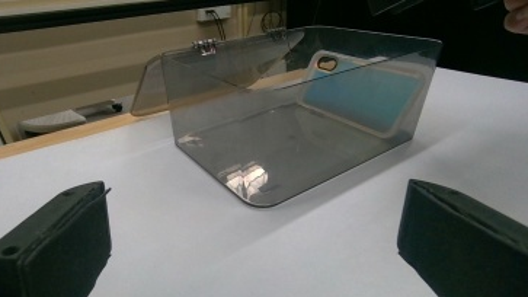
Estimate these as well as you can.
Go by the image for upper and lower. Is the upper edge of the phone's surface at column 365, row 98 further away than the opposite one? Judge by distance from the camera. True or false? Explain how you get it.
Normal (right, down, forward): [0.63, 0.39, -0.67]
Result: False
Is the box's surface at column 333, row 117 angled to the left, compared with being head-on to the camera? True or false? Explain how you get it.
Normal (right, down, forward): [0.62, 0.40, -0.67]
Result: False
